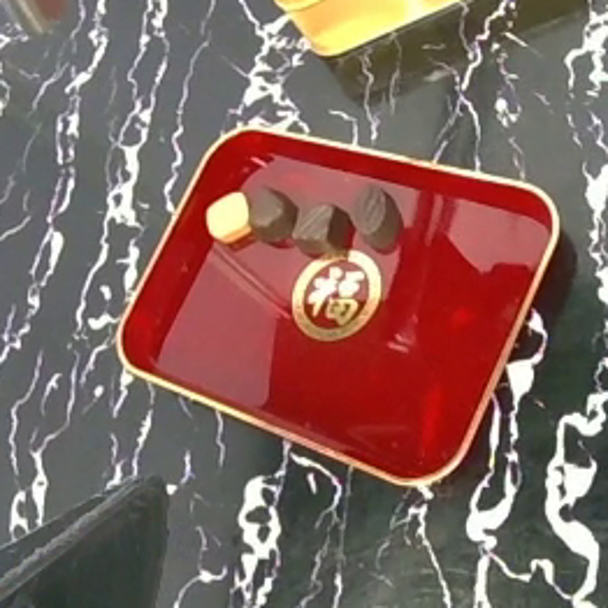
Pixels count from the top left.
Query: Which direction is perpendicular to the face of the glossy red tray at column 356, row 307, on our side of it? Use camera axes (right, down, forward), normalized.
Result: x=-0.48, y=-0.38, z=-0.79
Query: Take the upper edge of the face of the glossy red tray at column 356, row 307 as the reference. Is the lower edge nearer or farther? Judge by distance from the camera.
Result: nearer
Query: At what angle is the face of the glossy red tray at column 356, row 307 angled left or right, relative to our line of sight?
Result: 28 deg left
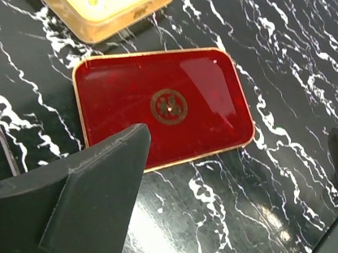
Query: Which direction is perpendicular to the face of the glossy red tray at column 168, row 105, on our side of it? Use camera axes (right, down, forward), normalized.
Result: x=0.26, y=-0.27, z=-0.93
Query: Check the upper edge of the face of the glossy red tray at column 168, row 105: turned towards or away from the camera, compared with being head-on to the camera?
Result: away
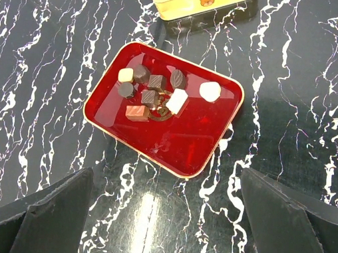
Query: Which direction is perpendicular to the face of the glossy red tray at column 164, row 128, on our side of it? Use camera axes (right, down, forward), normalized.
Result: x=-0.27, y=-0.31, z=-0.91
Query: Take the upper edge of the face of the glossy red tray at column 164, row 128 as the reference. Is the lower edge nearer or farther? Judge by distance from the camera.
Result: nearer
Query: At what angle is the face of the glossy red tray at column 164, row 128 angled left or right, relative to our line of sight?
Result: 18 deg left
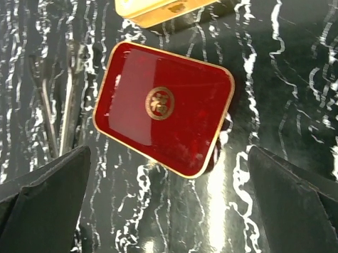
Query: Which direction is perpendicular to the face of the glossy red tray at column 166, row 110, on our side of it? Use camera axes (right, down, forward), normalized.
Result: x=-0.52, y=-0.02, z=-0.85
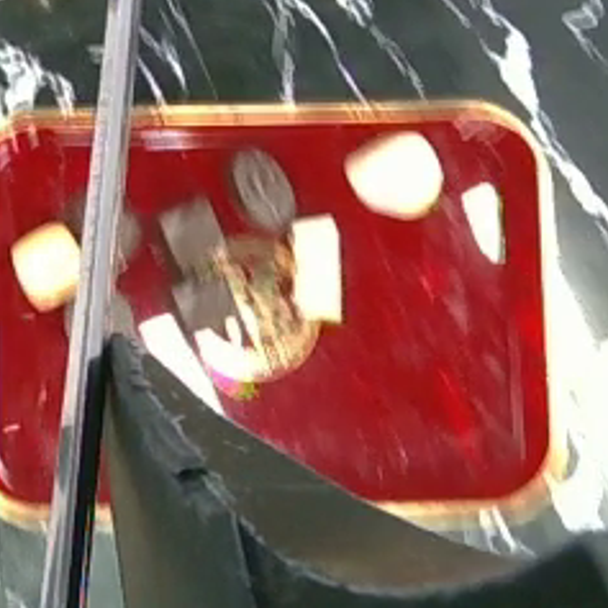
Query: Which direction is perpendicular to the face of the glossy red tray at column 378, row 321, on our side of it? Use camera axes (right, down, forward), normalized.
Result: x=0.27, y=0.02, z=-0.96
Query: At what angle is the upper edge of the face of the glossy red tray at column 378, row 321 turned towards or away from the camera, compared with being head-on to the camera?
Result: 2 deg towards
